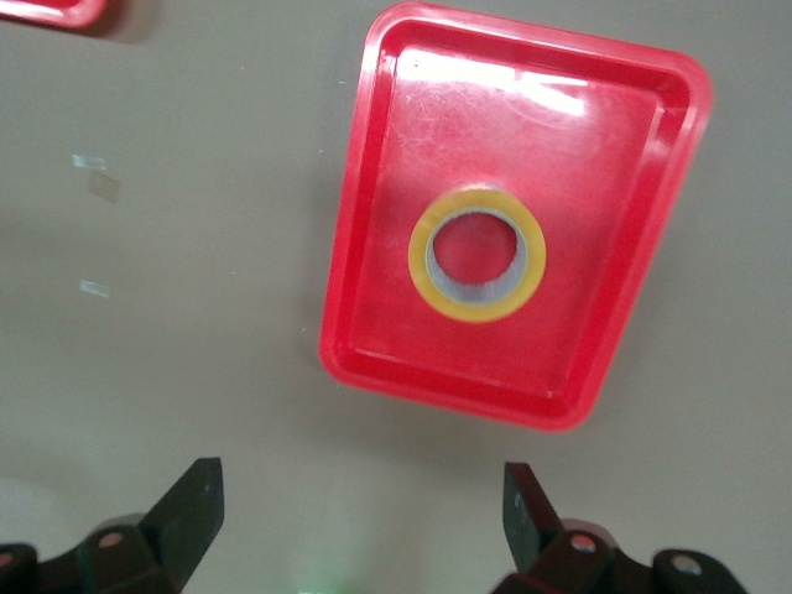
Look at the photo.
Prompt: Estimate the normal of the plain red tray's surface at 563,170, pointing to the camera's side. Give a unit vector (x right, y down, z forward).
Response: [-0.13, 0.33, -0.94]

